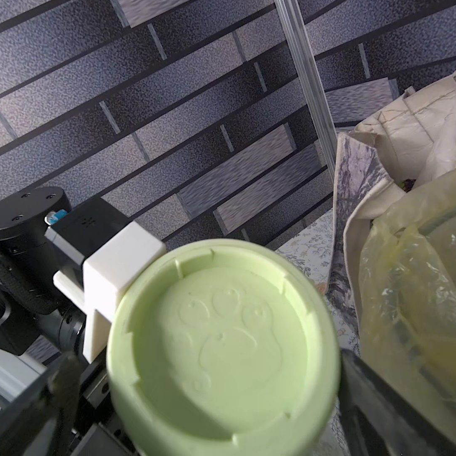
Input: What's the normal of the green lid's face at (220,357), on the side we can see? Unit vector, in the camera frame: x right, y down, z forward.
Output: [0.01, -0.53, -0.85]
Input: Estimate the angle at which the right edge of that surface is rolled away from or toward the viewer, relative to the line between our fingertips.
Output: toward by 3°
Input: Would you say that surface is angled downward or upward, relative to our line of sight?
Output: up
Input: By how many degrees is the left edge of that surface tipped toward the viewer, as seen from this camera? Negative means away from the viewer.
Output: 0
